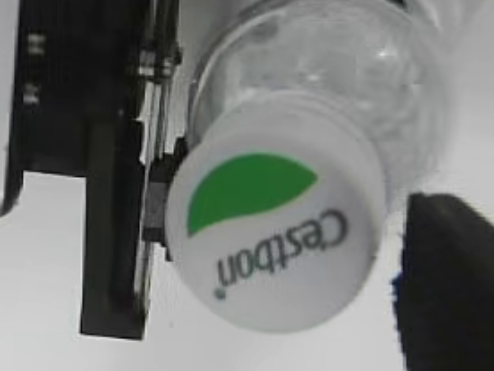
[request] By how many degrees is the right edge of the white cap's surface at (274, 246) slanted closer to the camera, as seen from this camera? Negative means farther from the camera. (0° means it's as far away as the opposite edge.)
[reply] 8
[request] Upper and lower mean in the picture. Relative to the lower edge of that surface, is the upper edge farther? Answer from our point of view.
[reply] No.
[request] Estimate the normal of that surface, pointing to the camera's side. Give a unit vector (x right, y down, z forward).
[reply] (-0.16, 0.28, -0.95)
